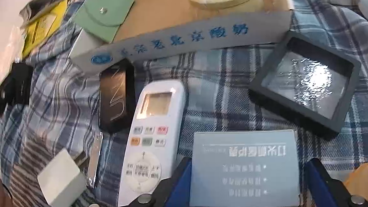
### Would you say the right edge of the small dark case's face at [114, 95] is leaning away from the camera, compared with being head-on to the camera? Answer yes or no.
No.

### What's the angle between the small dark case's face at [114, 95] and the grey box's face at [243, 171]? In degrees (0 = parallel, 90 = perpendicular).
2 degrees.

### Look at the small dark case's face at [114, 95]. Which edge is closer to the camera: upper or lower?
Lower.

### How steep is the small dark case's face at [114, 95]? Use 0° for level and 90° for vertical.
1 degree.

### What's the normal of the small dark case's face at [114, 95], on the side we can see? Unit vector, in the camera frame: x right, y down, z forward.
[-0.35, -0.45, -0.82]

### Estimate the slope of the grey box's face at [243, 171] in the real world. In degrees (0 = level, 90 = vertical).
3 degrees.

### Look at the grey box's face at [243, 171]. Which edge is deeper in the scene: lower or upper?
Upper.

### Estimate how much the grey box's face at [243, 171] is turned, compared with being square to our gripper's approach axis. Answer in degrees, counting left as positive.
7

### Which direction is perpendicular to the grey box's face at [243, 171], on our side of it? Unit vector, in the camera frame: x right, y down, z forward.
[-0.37, -0.47, -0.80]

